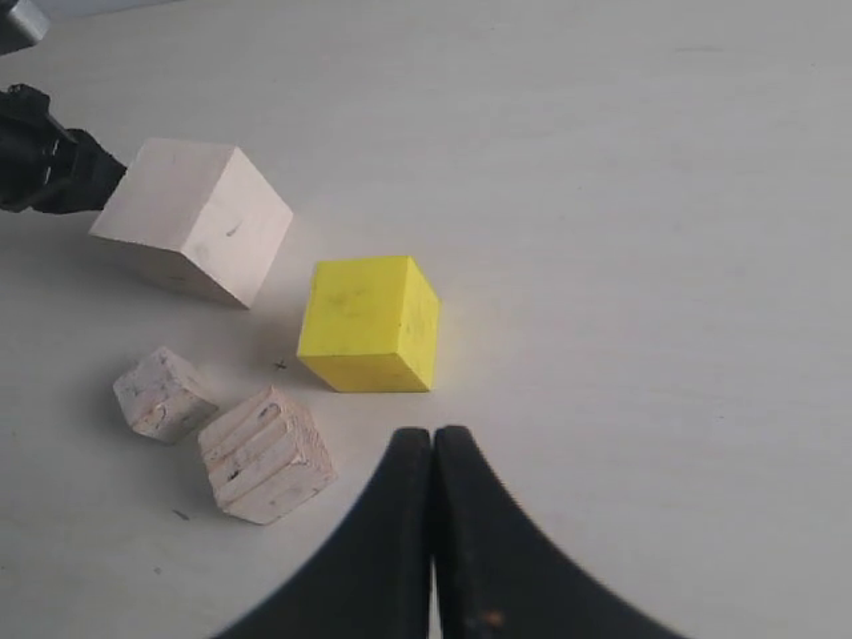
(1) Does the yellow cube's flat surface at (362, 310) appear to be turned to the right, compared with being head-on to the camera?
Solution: Nope
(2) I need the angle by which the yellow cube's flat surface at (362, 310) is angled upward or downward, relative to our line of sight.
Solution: 28 degrees up
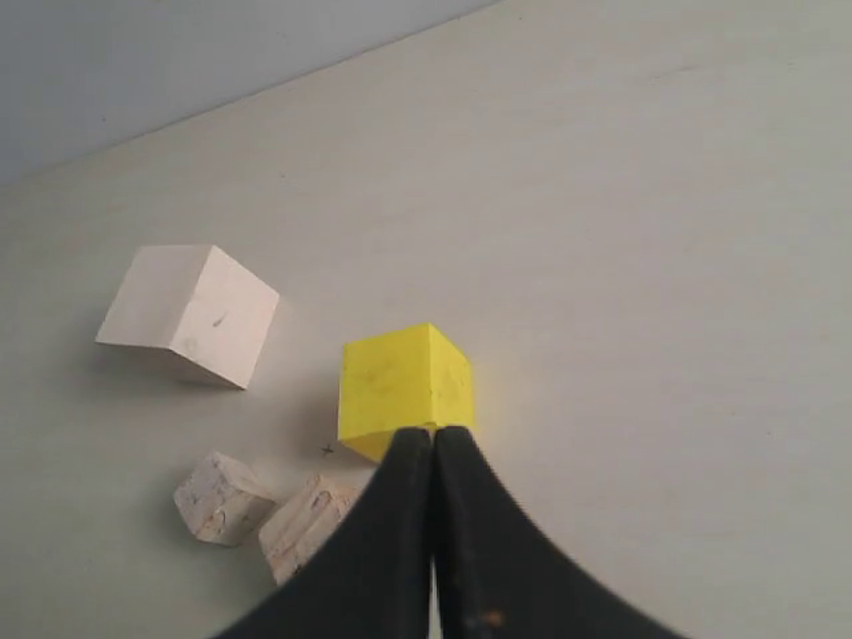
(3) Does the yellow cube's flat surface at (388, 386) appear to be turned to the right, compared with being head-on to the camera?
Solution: Nope
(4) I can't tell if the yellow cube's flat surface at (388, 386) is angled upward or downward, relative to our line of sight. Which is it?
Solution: Up
